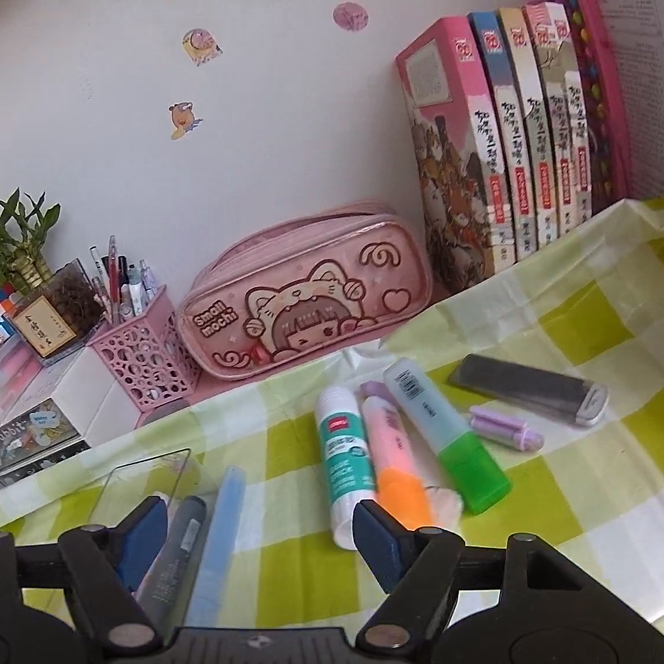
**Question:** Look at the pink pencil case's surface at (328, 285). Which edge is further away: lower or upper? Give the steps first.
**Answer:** Normal (right, down, forward): (0.14, 0.39, -0.91)
Result: lower

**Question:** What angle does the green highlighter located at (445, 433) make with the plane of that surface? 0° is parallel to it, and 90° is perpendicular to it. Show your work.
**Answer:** Ends: upper (391, 366); lower (497, 502)
Axis, lower to upper (right, down, forward): (-0.36, -0.46, 0.81)
Other normal: (0.14, 0.39, -0.91)
Result: 75°

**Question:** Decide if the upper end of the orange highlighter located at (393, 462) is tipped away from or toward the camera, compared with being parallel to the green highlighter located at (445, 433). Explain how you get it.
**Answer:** Ends: upper (373, 394); lower (411, 531)
Axis, lower to upper (right, down, forward): (-0.07, -0.35, 0.93)
Other ends: upper (391, 366); lower (497, 502)
Other axis, lower to upper: (-0.36, -0.46, 0.81)
Result: away

